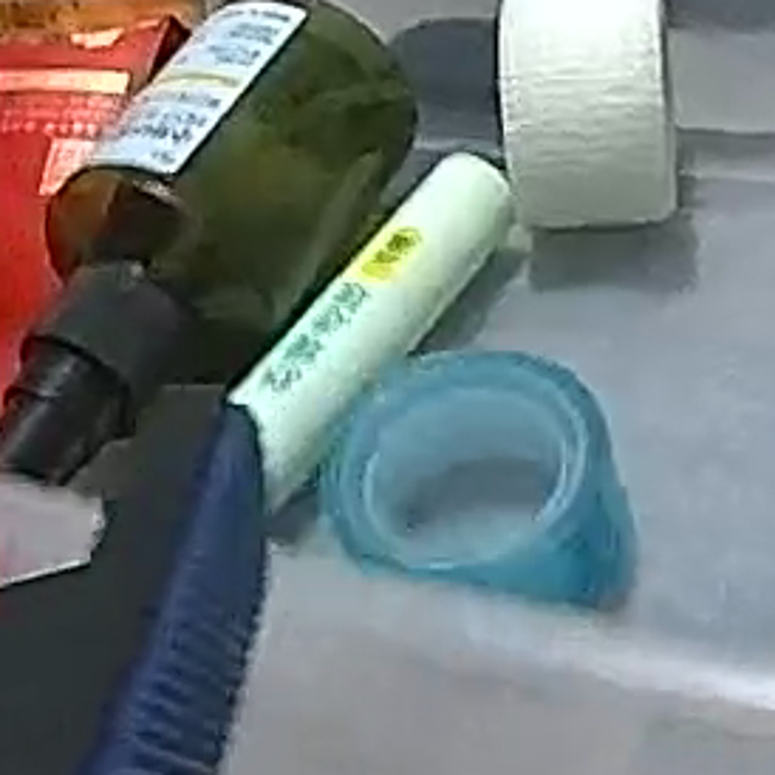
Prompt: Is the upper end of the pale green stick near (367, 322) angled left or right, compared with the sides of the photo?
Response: right

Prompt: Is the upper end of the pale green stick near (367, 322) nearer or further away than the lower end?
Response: further away

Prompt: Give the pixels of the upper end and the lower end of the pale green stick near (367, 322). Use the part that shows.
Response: (497, 165) and (236, 479)

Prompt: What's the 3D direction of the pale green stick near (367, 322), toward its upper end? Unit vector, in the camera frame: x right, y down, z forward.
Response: x=0.53, y=-0.67, z=0.52

